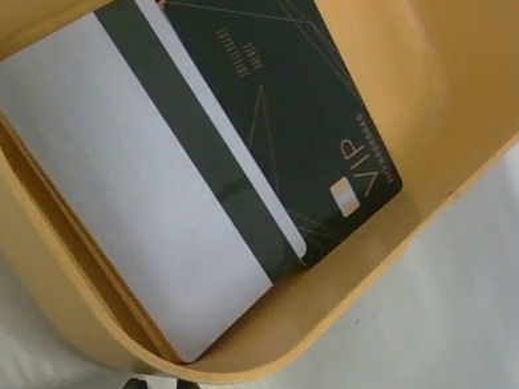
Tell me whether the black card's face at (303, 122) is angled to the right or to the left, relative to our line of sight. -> right
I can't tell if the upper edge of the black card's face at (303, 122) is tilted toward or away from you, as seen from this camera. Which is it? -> away
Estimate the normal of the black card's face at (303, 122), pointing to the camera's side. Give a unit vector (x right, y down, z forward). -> x=0.57, y=-0.21, z=-0.79
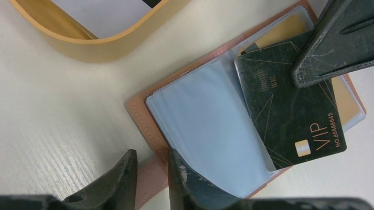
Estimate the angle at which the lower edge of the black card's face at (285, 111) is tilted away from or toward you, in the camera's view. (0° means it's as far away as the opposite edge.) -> away by 5 degrees
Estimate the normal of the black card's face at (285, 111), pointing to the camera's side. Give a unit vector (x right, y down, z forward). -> x=-0.02, y=0.05, z=-1.00
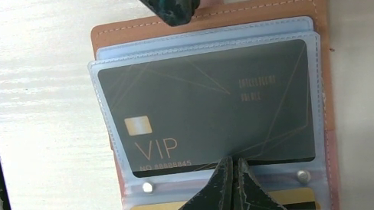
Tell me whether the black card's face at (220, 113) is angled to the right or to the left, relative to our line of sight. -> left
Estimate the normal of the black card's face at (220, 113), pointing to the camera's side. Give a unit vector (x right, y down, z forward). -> x=-0.22, y=0.35, z=-0.91
